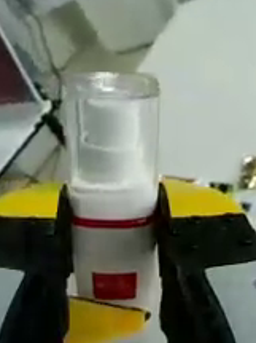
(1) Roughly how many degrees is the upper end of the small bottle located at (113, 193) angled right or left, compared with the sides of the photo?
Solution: 1° left.
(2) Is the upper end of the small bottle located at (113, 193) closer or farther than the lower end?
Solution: Closer.
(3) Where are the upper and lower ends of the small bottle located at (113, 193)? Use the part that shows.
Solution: (110, 73) and (116, 310)
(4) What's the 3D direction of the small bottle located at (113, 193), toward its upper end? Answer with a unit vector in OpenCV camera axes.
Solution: x=-0.01, y=-0.92, z=-0.40
